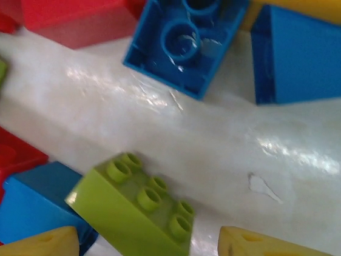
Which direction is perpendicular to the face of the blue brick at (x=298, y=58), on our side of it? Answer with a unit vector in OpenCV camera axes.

(-0.15, 0.11, -0.98)

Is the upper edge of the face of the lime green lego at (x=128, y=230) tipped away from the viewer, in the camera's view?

nope

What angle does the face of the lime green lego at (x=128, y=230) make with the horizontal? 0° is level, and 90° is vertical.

1 deg

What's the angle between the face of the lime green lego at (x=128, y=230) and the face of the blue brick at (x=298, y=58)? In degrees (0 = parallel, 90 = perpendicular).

2 deg

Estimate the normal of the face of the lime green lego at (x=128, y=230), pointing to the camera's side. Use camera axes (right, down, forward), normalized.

(-0.13, 0.07, -0.99)

